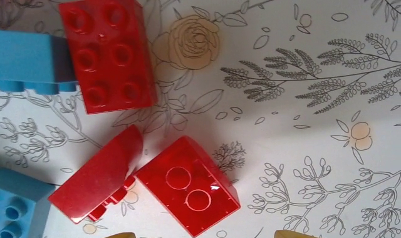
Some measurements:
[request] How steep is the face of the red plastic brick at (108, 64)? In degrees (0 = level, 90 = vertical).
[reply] 6°.
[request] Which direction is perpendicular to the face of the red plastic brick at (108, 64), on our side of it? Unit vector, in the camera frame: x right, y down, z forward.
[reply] (0.07, 0.14, -0.99)
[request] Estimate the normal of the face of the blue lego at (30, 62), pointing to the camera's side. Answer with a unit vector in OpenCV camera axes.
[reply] (0.04, 0.19, -0.98)
